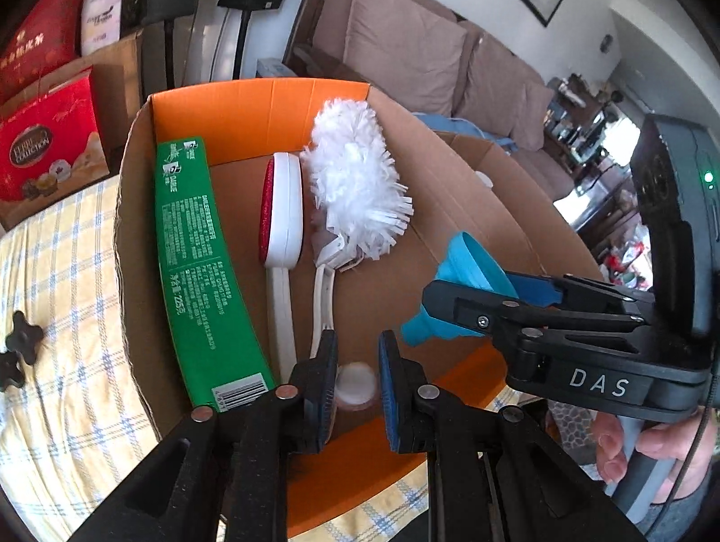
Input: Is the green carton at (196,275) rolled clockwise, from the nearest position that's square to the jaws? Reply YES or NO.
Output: NO
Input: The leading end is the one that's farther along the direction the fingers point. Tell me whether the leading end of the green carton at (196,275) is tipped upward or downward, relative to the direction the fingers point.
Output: Up
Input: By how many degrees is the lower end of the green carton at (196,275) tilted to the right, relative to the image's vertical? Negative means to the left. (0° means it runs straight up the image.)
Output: 12
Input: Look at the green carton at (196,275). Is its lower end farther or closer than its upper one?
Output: Closer
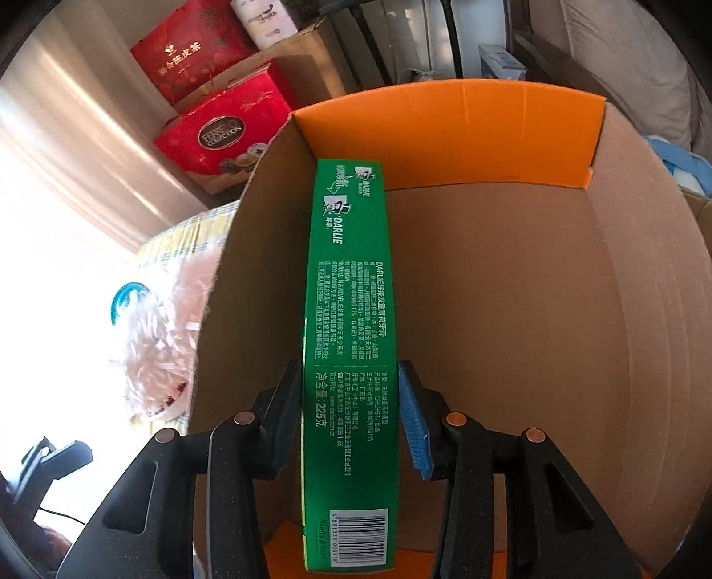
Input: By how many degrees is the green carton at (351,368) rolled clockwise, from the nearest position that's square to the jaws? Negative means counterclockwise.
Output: -1
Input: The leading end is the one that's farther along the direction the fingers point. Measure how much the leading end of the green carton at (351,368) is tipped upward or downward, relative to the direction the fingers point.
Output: Up by 54 degrees
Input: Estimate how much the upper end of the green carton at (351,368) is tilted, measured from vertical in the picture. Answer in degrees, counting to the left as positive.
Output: 0
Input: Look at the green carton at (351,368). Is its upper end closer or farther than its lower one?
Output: Farther
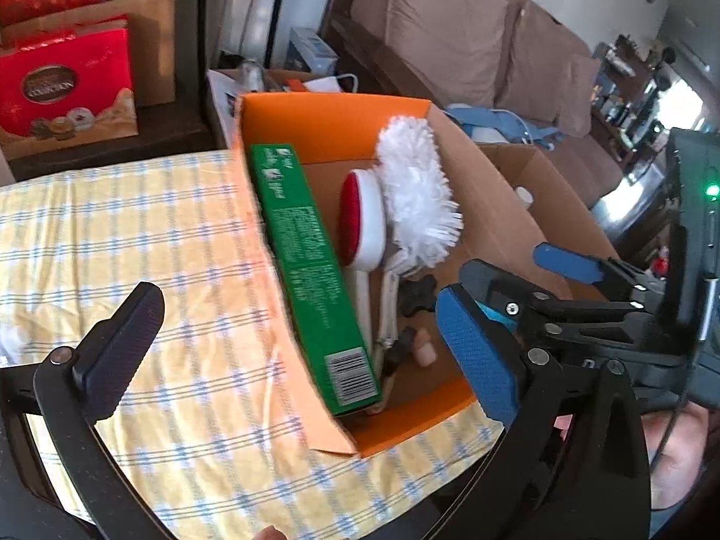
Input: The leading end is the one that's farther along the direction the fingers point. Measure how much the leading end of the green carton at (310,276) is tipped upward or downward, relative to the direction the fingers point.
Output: Up by 36 degrees
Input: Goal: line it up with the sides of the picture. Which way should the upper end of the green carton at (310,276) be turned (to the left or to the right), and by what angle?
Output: Turn it right by 18 degrees
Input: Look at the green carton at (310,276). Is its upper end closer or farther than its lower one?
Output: Farther
